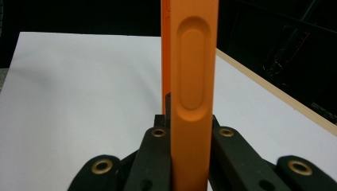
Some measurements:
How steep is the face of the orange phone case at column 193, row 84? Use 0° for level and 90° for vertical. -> 71°
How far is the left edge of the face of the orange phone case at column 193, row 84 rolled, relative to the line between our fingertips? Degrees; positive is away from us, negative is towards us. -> 2
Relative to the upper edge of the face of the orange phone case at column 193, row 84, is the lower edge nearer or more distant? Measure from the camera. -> More distant
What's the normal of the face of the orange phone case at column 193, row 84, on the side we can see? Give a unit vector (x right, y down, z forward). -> x=-0.03, y=0.28, z=-0.96
